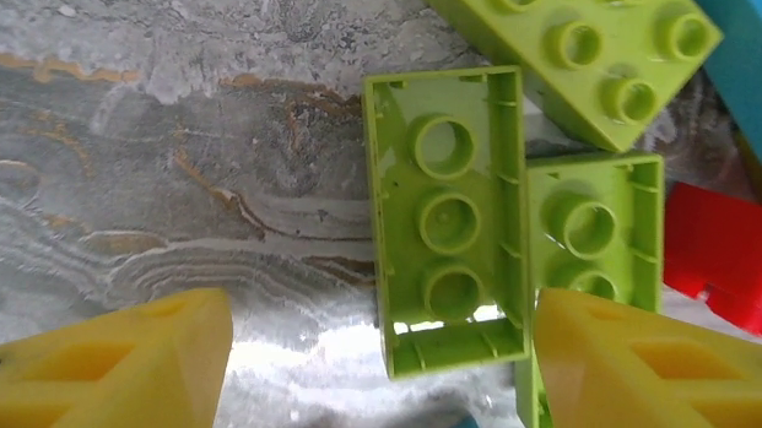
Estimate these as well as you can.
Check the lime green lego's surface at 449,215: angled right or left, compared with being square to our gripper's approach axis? right
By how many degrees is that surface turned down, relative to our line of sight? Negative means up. 17
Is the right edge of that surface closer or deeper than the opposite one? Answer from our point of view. deeper
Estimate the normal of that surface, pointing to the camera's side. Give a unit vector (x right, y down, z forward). x=0.22, y=0.27, z=-0.94
